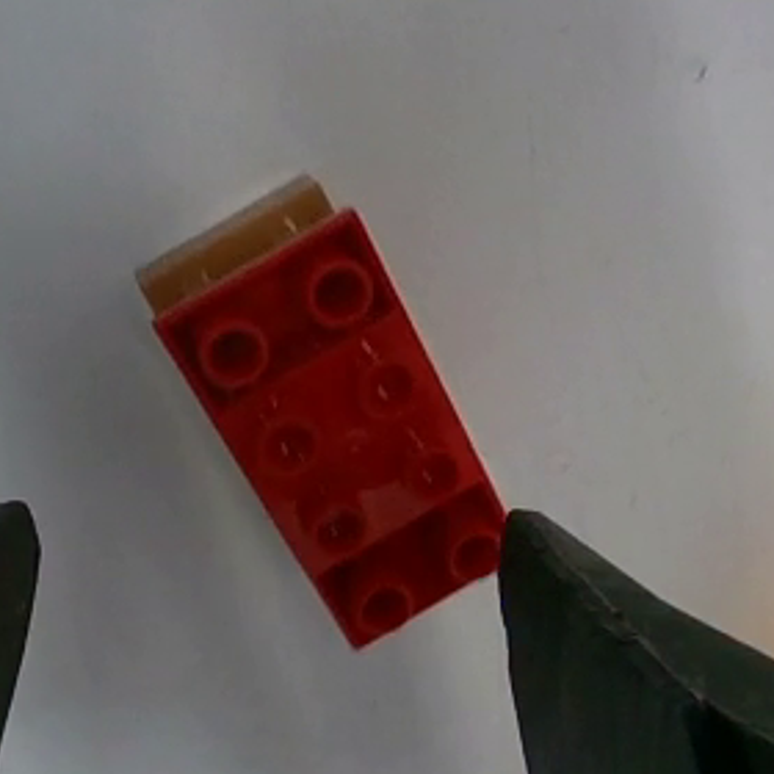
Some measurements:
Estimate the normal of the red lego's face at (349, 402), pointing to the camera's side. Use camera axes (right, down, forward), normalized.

x=0.25, y=0.29, z=-0.93

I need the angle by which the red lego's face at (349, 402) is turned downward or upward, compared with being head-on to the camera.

18° down

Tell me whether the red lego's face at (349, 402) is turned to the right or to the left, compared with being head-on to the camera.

right

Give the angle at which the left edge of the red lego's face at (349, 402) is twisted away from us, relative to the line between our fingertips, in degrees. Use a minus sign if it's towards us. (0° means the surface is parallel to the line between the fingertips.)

-11

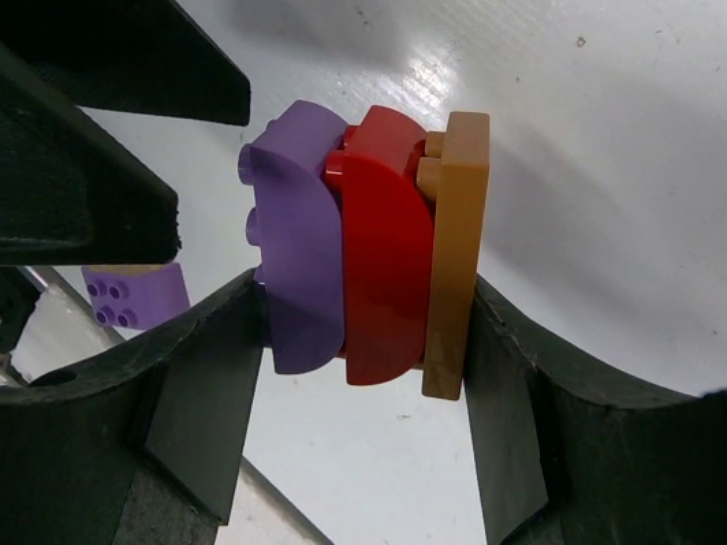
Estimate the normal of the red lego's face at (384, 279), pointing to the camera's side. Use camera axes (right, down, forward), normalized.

x=-0.20, y=0.56, z=-0.81

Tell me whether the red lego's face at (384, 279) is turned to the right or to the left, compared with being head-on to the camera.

left

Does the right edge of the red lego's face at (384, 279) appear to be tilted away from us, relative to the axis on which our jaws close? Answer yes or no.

no

